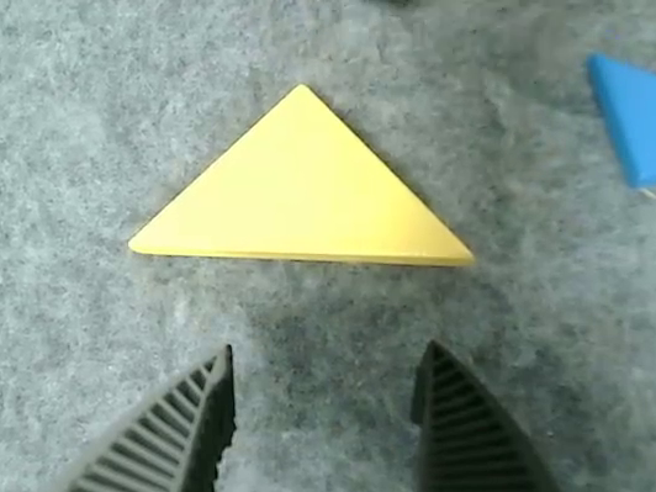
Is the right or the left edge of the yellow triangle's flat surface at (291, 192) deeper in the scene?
Left

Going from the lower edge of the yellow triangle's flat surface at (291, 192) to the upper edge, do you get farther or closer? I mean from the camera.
Farther

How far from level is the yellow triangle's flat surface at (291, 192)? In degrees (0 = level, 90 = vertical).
2 degrees

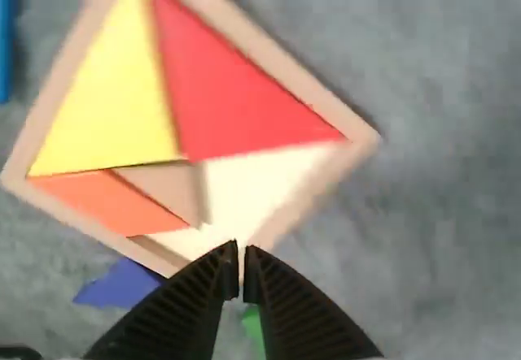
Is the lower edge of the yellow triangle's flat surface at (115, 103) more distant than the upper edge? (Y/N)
Y

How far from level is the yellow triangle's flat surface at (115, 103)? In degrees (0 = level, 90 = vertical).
3 degrees

